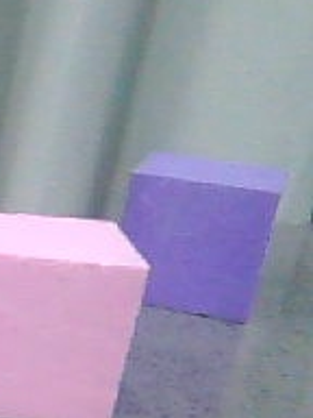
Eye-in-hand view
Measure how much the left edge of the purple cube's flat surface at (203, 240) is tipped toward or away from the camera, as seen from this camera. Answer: 6 degrees away from the camera
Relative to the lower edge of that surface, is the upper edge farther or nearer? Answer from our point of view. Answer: nearer
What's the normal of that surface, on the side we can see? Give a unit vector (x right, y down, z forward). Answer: x=-0.13, y=0.18, z=-0.97
